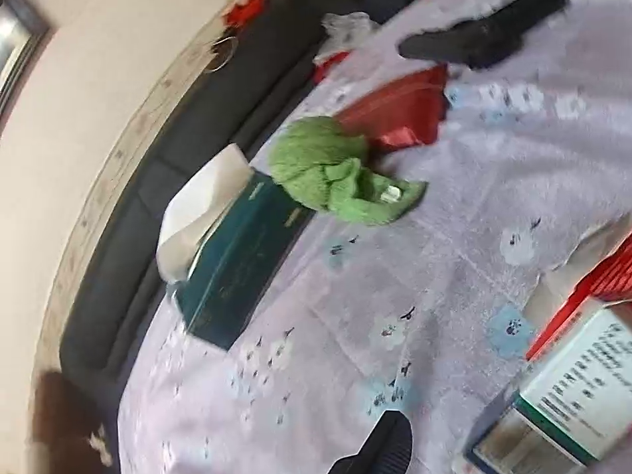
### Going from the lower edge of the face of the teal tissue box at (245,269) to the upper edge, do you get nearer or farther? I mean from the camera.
nearer

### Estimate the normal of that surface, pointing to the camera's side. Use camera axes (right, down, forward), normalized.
[0.24, 0.16, -0.96]

